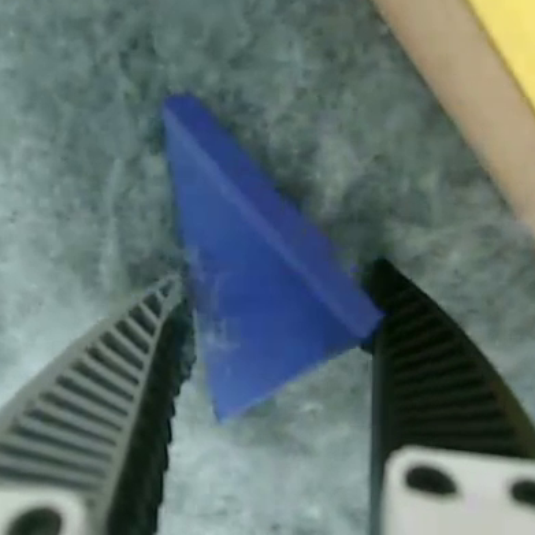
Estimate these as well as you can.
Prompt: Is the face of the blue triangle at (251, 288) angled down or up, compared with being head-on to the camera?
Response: Down.

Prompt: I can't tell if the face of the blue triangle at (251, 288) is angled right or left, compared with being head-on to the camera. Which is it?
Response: Left.

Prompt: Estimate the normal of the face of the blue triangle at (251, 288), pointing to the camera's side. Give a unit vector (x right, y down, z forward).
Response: (-0.41, 0.52, -0.75)

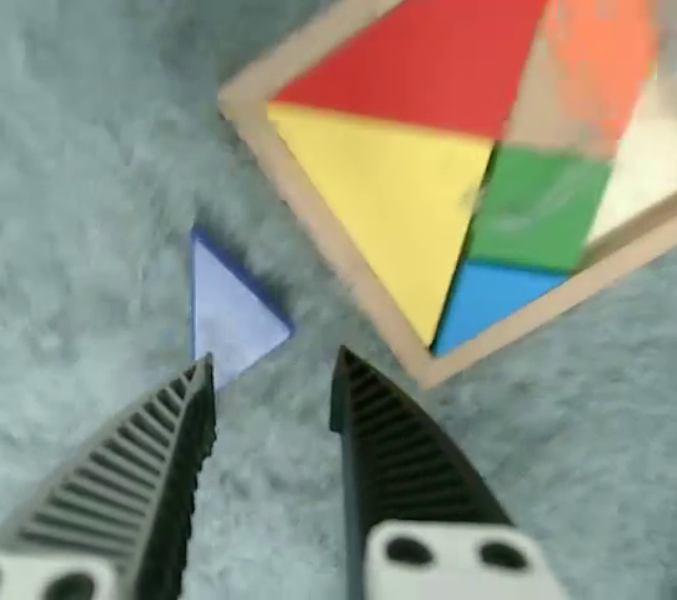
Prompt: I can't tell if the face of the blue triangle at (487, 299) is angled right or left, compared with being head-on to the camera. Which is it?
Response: Right.

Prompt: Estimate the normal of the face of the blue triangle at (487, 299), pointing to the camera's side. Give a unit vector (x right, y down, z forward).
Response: (0.13, 0.35, -0.93)

